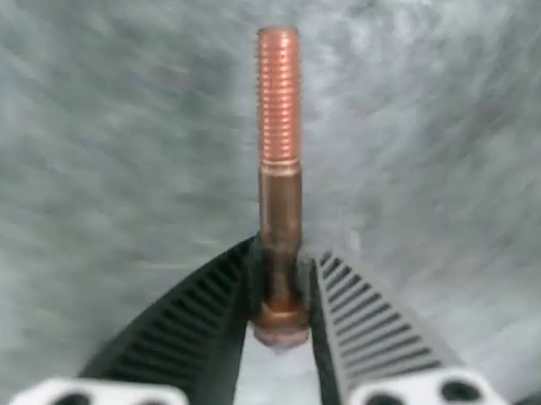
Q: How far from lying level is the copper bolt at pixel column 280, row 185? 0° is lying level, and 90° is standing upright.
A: 10°
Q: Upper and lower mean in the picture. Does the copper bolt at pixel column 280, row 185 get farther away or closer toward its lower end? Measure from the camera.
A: farther away
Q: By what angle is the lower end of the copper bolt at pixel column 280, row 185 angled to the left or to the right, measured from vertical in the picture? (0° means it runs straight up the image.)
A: 0°
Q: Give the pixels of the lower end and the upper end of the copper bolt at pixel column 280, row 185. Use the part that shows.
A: column 281, row 346 and column 280, row 27
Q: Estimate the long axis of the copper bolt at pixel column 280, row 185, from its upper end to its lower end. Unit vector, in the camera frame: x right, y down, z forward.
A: x=0.01, y=0.94, z=0.35
